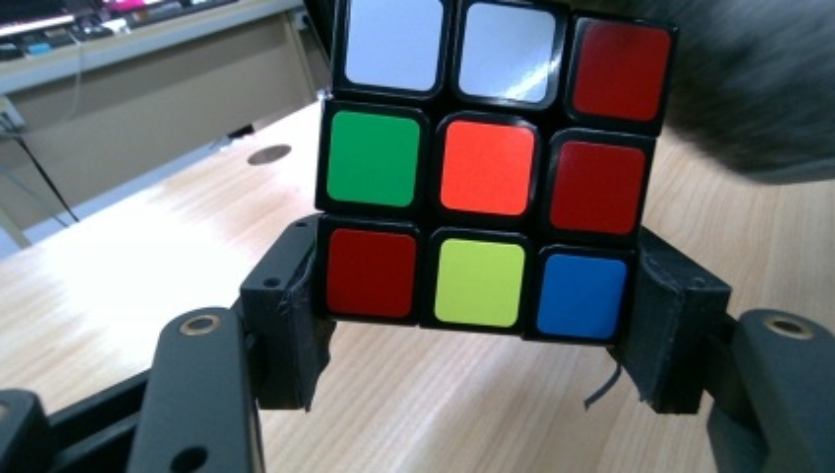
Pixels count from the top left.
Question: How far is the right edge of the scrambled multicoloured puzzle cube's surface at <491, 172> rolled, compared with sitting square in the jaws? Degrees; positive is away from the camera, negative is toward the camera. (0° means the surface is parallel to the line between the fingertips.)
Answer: -1

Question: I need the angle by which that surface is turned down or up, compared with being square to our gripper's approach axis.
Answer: 9° up

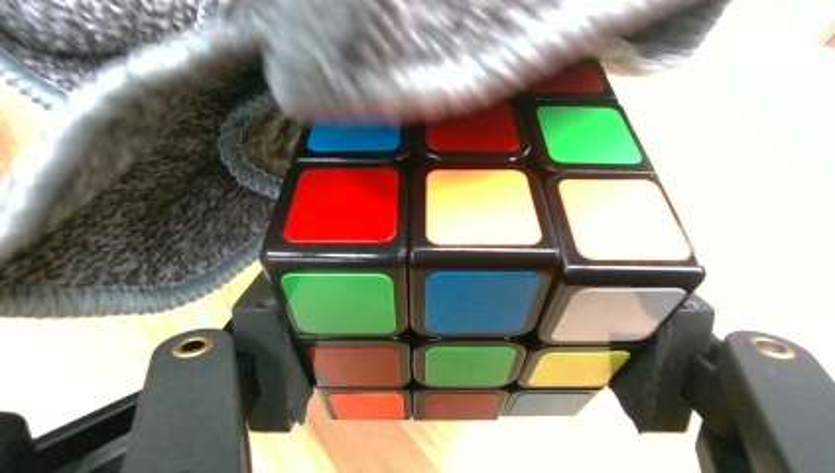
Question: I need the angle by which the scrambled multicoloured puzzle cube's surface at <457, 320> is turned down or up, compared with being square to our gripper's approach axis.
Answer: 28° down

